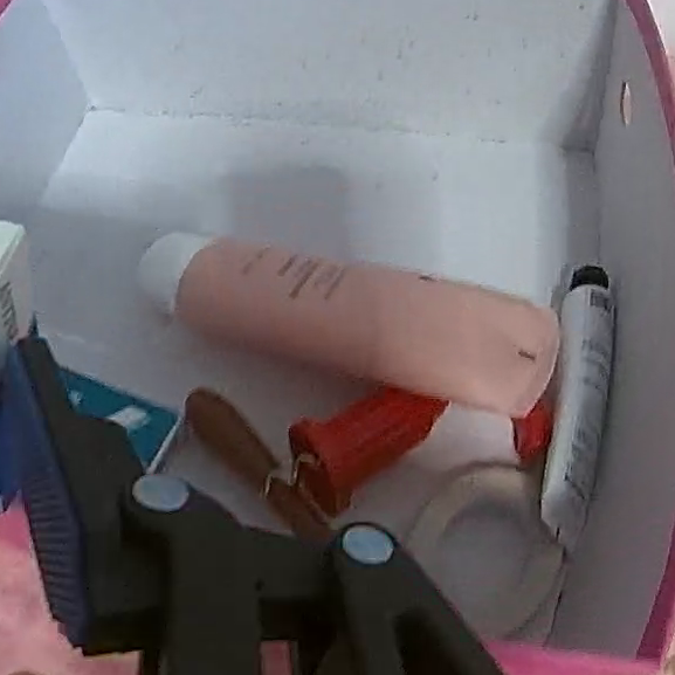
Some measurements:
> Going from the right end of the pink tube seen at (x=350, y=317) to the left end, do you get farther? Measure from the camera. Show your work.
Ends: left (x=140, y=265); right (x=554, y=366)
Axis, right to left (right, down, forward): x=-0.95, y=-0.25, z=0.17
Result: yes
